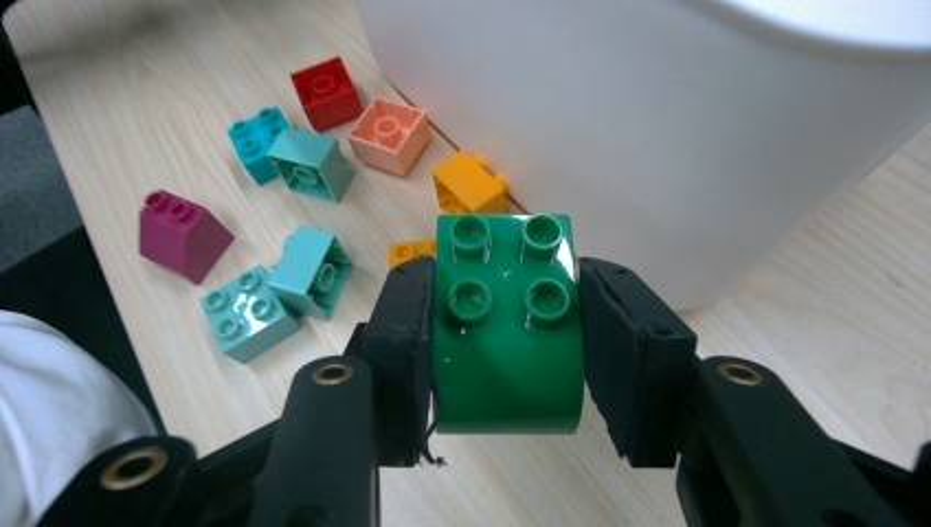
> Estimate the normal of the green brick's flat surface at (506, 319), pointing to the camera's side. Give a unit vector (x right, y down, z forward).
[-0.06, -0.46, -0.88]
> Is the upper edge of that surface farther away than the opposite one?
yes
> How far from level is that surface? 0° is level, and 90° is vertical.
1°
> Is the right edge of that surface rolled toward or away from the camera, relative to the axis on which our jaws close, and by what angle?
4° toward the camera
